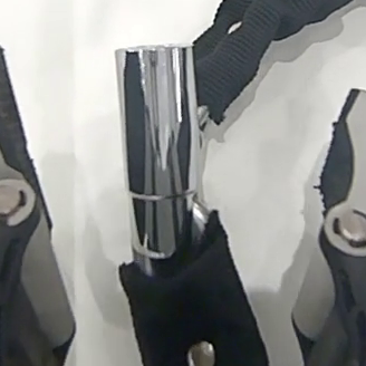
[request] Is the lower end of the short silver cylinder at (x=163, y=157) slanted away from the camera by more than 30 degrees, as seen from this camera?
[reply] Nope
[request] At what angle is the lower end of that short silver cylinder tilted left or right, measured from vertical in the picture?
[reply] 2 degrees right
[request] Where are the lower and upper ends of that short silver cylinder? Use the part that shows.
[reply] (x=167, y=272) and (x=160, y=46)
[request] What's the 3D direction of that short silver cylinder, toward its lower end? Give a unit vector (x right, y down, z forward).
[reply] x=0.03, y=0.96, z=0.26
